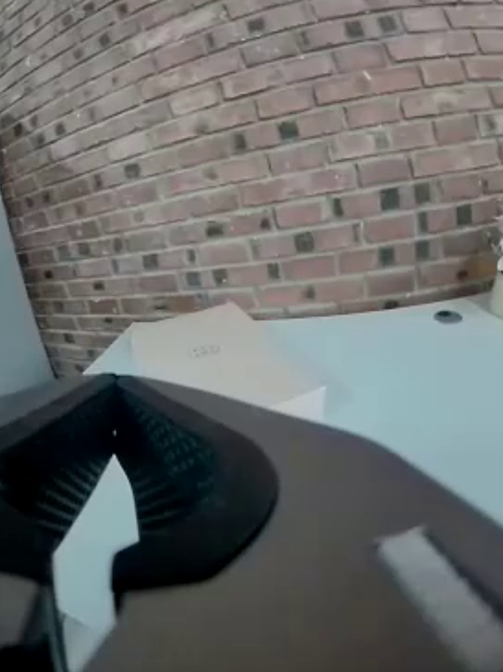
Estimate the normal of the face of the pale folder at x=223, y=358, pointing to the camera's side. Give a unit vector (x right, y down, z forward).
x=-0.10, y=-0.86, z=-0.50
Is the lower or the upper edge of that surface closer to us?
Lower
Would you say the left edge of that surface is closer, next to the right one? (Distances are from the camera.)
No
